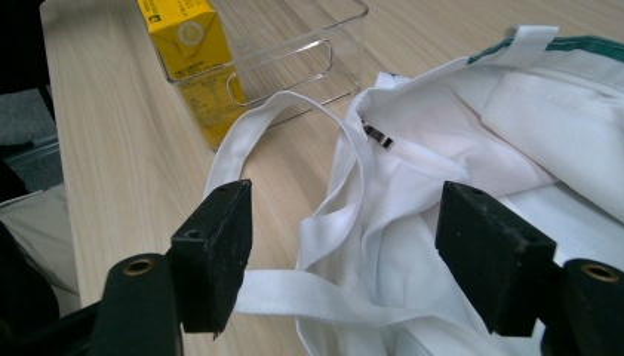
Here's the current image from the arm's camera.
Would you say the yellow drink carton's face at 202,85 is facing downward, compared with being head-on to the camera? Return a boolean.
true

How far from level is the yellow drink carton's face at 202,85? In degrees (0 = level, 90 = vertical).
89°

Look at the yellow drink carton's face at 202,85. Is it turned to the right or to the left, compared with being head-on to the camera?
right

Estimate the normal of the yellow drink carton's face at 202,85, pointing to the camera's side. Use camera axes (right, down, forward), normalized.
[0.45, 0.72, -0.53]

